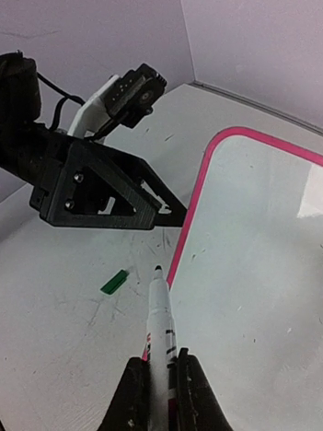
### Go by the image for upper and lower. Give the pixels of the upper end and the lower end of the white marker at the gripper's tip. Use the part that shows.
column 160, row 266 and column 164, row 430

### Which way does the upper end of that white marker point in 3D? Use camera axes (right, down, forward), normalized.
x=-0.02, y=-0.40, z=0.92

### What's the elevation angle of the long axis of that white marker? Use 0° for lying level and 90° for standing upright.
24 degrees.

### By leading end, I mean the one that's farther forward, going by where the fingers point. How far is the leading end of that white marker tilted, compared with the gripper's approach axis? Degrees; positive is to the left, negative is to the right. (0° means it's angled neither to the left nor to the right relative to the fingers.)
1

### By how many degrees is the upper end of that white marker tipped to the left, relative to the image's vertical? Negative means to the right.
1

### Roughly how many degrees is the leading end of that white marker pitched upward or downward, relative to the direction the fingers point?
Downward by 4 degrees.

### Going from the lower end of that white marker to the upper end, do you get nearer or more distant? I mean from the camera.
More distant.

